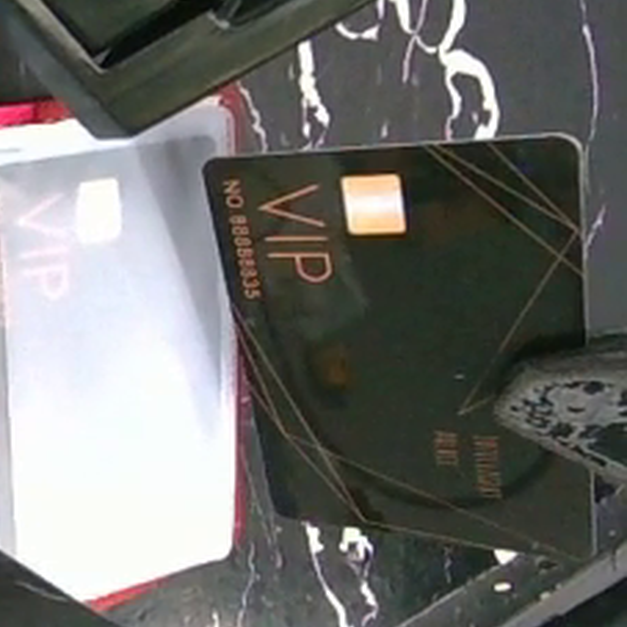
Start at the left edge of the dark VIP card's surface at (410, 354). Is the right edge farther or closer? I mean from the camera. Closer.
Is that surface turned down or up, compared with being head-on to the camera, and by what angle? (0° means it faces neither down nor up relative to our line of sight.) Down by 36 deg.
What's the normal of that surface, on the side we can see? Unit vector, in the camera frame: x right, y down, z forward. (-0.25, 0.55, -0.80)
